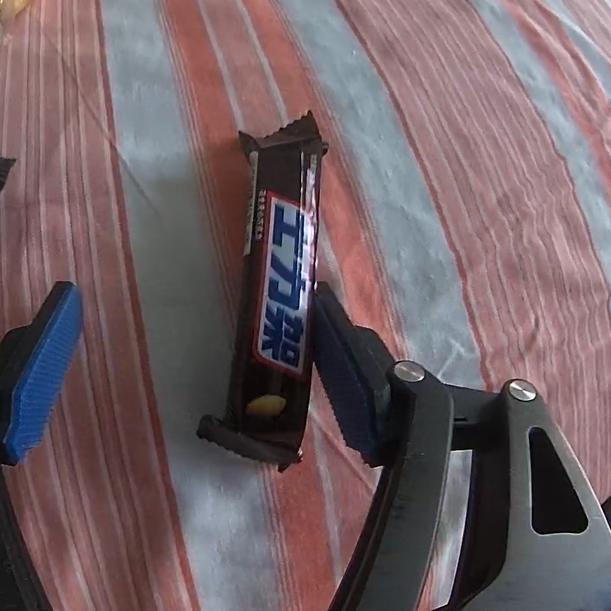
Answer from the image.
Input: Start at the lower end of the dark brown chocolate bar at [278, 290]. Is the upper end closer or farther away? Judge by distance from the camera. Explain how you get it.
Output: Ends: upper [287, 111]; lower [255, 467]
Axis, lower to upper (right, down, forward): (0.06, -0.99, 0.16)
Result: Farther away
